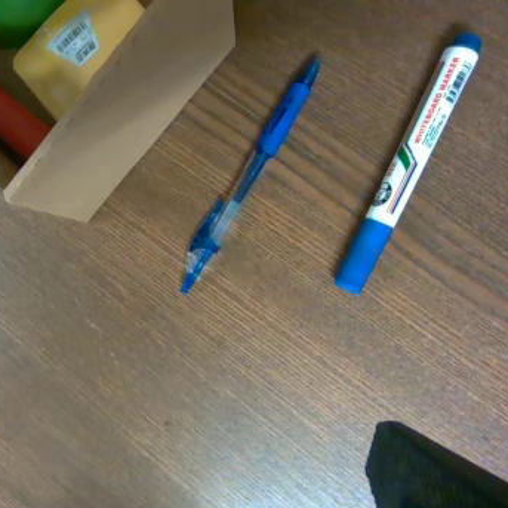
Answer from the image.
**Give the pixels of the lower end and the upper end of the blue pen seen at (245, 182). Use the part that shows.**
(178, 289) and (320, 61)

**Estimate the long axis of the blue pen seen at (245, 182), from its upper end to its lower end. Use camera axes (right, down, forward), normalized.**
x=-0.53, y=0.85, z=0.03

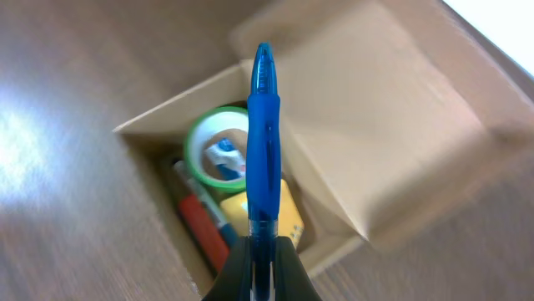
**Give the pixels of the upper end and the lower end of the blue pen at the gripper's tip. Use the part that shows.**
(266, 43) and (261, 300)

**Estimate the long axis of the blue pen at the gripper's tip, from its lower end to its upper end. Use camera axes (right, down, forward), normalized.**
x=0.02, y=-1.00, z=0.08

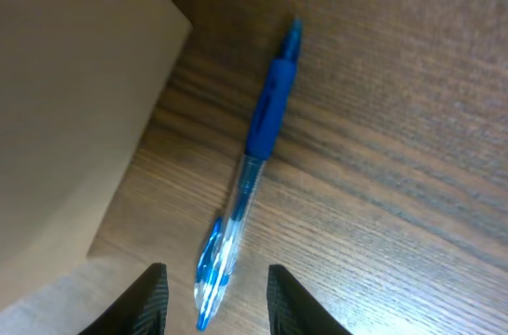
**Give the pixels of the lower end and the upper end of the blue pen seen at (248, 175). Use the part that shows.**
(195, 328) and (300, 20)

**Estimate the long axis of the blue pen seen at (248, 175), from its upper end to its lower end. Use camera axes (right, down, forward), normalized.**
x=-0.32, y=0.93, z=0.19

